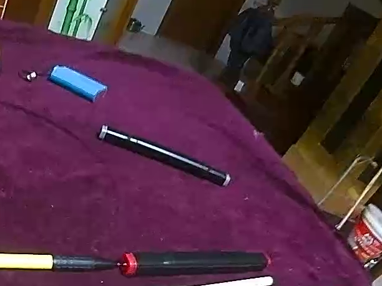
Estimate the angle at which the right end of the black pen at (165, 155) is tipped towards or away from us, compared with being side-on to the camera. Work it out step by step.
Ends: right (229, 182); left (99, 131)
Axis, left to right (right, down, forward): x=0.87, y=0.37, z=0.32
Result: Away from us by 16 degrees
